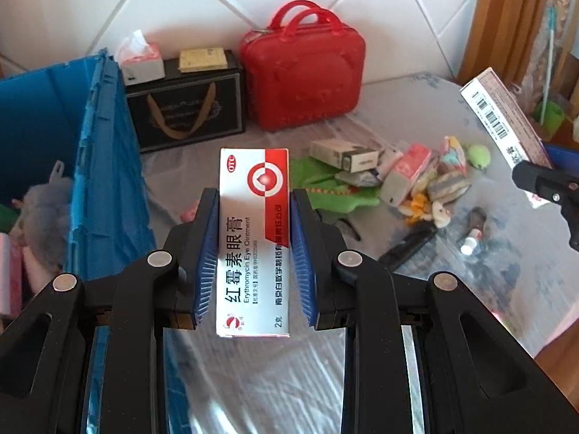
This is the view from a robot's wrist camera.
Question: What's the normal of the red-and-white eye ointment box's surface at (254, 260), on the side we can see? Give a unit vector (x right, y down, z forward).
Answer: [0.09, -0.08, -0.99]

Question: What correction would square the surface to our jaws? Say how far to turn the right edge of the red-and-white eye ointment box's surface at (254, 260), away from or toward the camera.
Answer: Turn it 2° away from the camera

